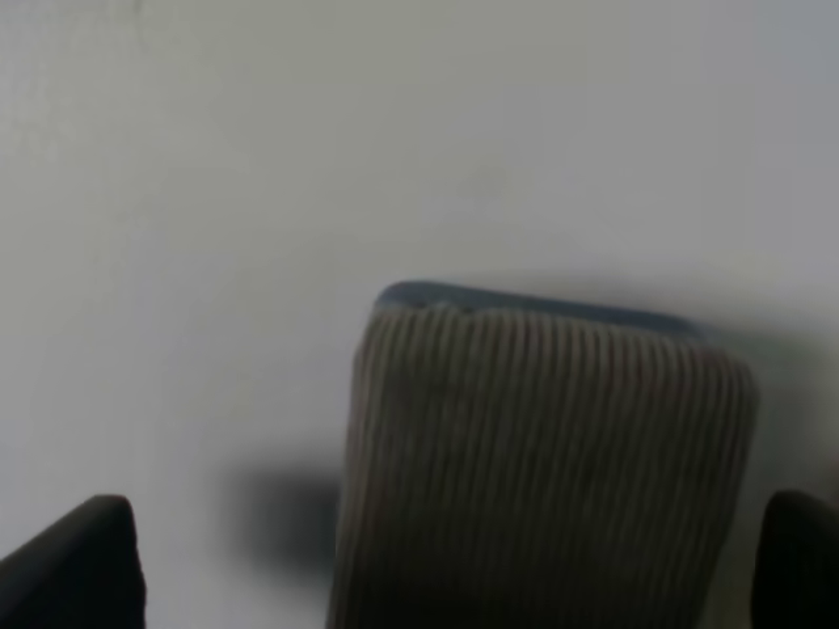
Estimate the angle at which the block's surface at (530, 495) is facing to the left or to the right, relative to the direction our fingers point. 2° left.
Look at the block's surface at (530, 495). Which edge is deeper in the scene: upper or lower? Lower.
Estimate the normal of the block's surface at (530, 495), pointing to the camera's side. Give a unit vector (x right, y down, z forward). x=0.00, y=0.23, z=-0.97
